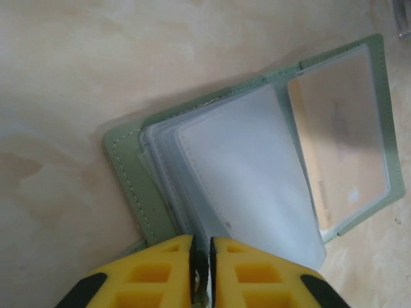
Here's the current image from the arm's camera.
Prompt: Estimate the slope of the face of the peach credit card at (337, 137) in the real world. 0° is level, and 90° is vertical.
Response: 3°

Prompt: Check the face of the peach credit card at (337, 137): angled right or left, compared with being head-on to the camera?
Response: right

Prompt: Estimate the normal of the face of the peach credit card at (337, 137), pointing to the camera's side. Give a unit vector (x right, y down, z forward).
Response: (0.51, -0.06, -0.86)

